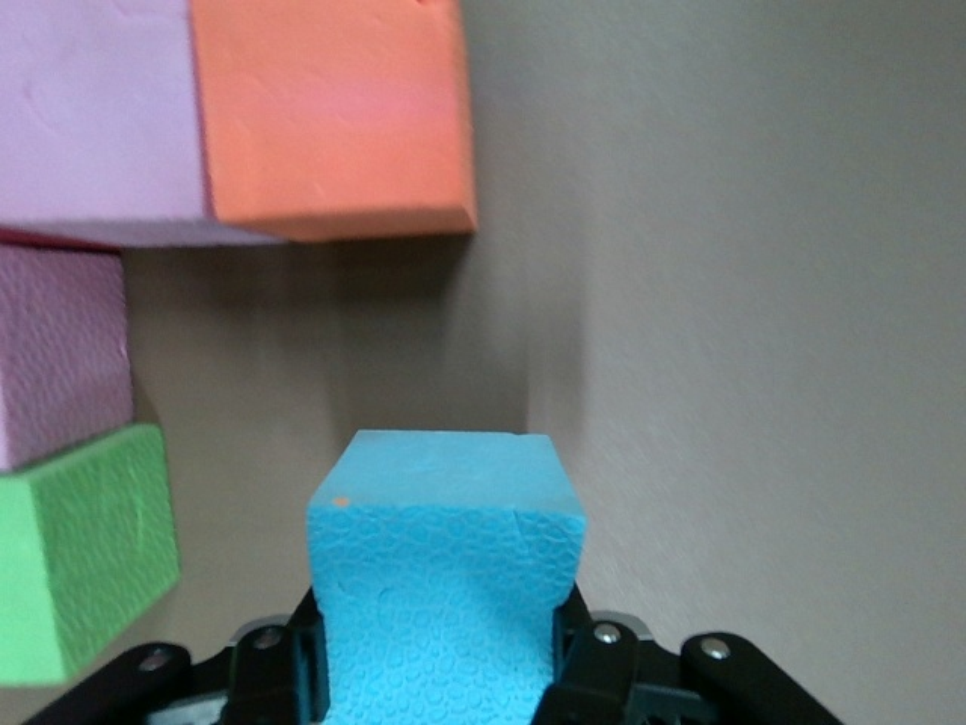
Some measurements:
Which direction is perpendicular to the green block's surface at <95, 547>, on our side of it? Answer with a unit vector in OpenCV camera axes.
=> (1.00, -0.08, 0.00)
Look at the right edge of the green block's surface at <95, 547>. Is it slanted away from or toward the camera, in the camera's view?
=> Away.
